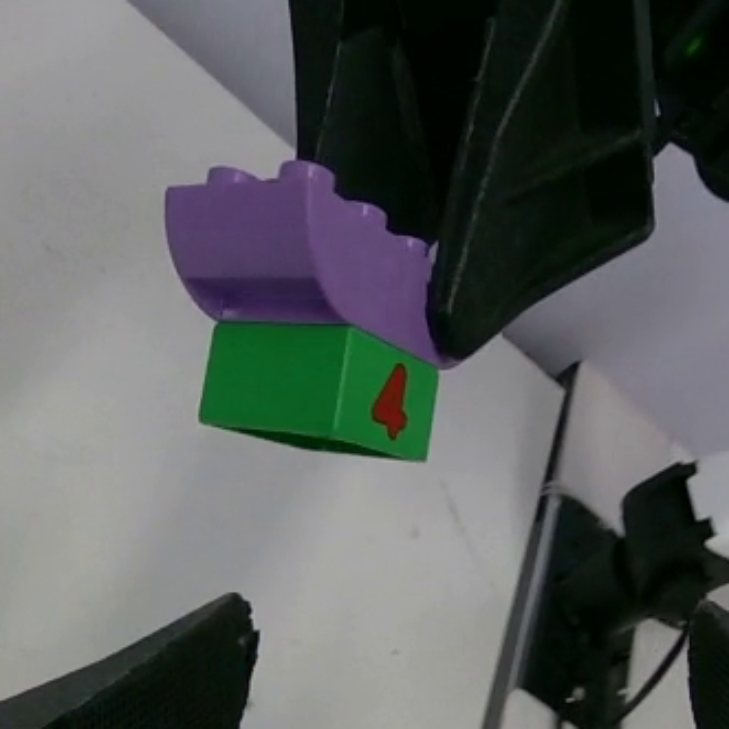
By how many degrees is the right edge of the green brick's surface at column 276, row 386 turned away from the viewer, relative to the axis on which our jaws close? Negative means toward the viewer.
-22
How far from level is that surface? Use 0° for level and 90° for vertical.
73 deg
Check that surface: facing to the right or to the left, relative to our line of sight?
Left
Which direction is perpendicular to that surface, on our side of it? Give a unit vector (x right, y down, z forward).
[-0.51, -0.13, -0.85]
